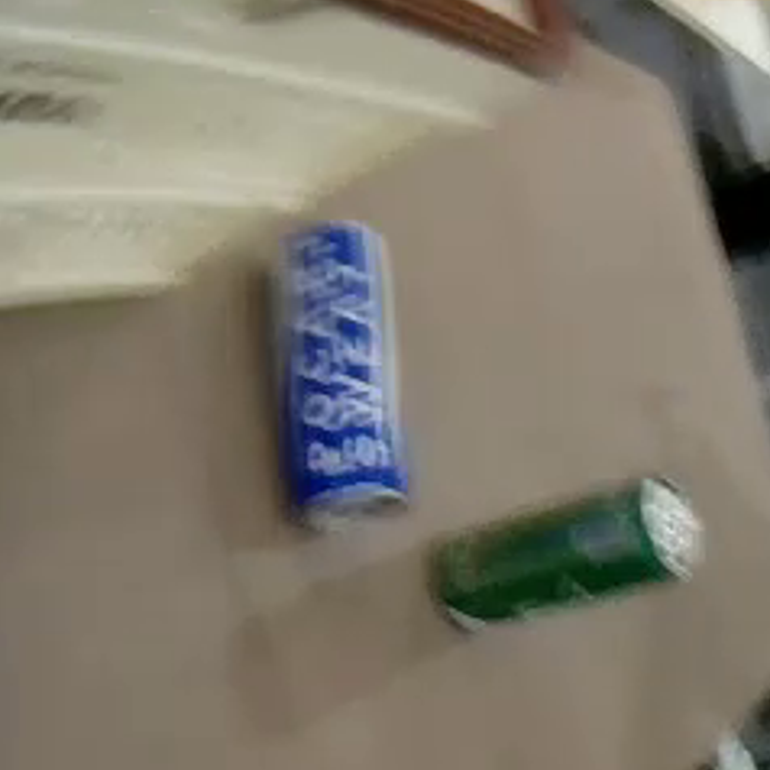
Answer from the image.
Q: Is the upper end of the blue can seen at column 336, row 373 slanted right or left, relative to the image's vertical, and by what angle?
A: 2° left.
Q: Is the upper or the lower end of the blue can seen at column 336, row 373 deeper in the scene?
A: The upper end.
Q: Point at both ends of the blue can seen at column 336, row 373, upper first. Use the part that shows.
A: column 335, row 223 and column 344, row 523
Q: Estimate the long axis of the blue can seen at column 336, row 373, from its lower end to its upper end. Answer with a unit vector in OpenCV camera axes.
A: [-0.07, -0.92, 0.38]
